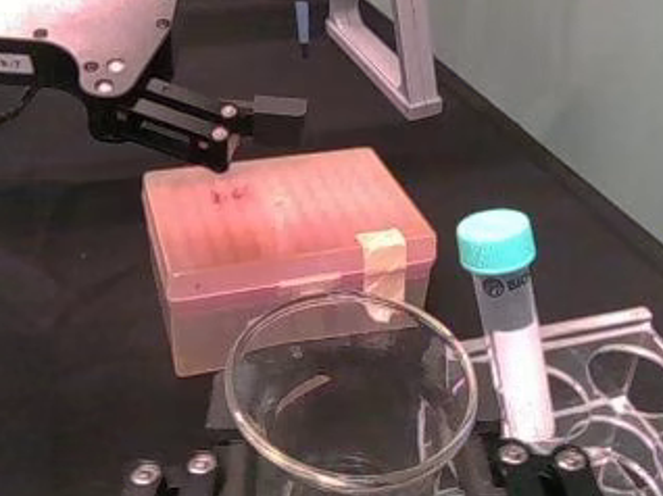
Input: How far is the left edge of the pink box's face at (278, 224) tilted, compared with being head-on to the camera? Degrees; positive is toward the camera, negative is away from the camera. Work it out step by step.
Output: Normal (right, down, forward): (0.07, -0.78, -0.62)
Result: 3
